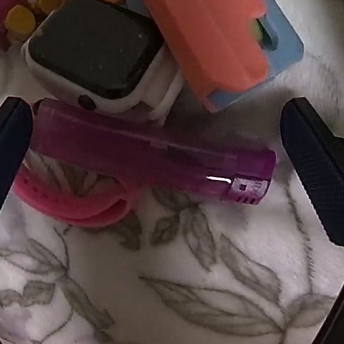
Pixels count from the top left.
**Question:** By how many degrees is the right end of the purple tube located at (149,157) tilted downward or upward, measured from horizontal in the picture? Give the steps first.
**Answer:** Ends: right (271,180); left (30,122)
Result: downward by 14°

